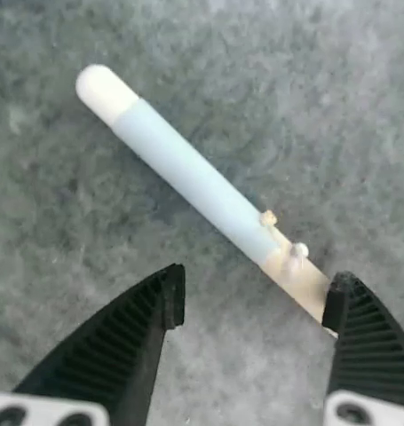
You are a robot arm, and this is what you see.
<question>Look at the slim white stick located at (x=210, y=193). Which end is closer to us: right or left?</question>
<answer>Left</answer>
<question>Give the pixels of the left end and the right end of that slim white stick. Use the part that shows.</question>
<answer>(x=82, y=70) and (x=332, y=310)</answer>
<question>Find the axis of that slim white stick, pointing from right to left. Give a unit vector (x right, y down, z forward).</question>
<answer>[-0.71, -0.67, -0.21]</answer>
